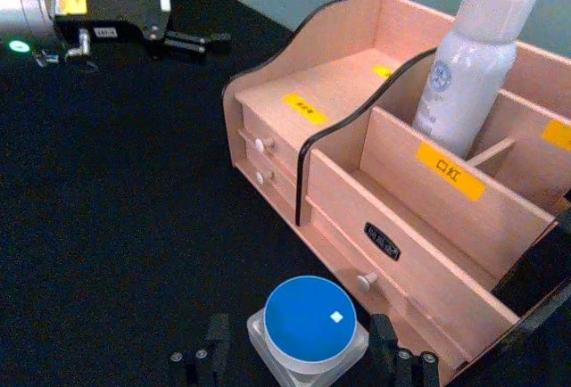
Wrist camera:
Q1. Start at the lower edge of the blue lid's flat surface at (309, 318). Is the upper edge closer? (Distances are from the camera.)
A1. No.

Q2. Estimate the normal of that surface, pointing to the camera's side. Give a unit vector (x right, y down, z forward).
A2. x=-0.01, y=-0.71, z=-0.70

